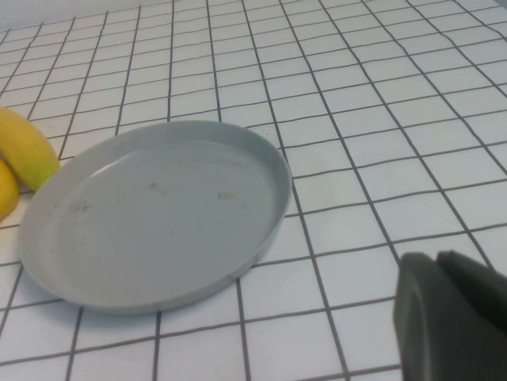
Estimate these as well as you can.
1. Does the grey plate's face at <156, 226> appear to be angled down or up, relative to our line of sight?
up
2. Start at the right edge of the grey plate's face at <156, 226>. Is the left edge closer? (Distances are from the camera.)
nope
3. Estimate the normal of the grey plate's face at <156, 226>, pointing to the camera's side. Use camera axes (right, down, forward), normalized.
x=-0.13, y=-0.75, z=-0.65
